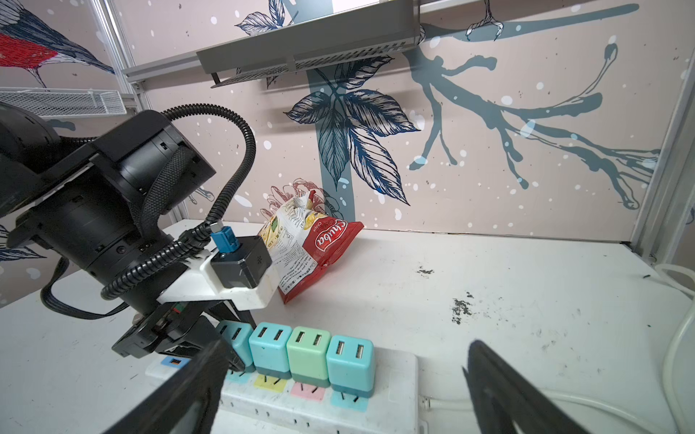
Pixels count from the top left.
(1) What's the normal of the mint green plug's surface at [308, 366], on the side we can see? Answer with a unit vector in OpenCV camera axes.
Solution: [-0.26, 0.39, -0.88]
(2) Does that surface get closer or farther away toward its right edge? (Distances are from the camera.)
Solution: Closer.
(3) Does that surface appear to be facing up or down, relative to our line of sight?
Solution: Down.
